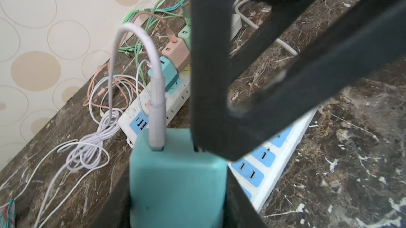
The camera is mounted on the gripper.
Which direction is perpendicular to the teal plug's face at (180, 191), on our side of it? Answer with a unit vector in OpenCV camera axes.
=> x=0.11, y=0.33, z=-0.94
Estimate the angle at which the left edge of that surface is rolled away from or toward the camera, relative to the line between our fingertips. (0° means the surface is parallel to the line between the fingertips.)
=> 3 degrees away from the camera.
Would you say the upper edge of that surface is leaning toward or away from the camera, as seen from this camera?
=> Toward the camera.
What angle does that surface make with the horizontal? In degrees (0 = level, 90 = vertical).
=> 50 degrees.
